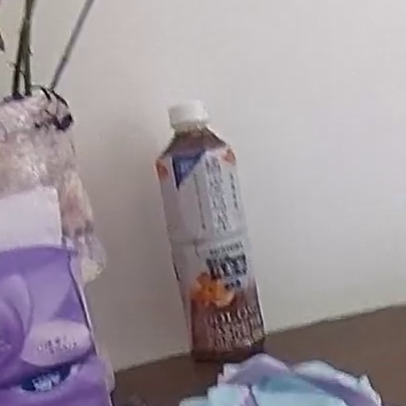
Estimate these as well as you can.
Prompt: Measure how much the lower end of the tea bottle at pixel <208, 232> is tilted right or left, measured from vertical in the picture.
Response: right by 10°

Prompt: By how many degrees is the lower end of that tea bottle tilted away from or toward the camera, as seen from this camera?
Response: away from the camera by 7°

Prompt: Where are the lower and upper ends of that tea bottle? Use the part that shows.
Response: <231, 361> and <186, 105>

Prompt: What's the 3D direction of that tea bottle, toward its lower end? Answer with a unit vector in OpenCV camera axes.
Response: [0.17, 0.98, 0.08]

